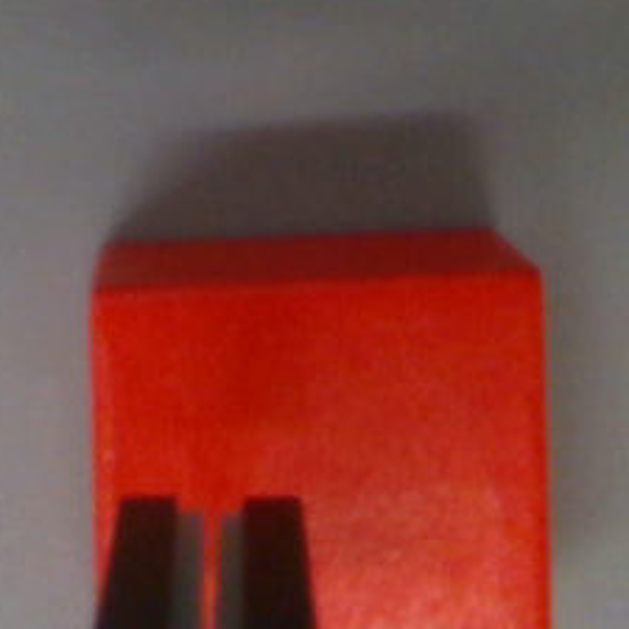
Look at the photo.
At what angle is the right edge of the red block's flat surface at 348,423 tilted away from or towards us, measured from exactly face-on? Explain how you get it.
Normal (right, down, forward): x=0.11, y=0.24, z=-0.97
Result: away from us by 8°
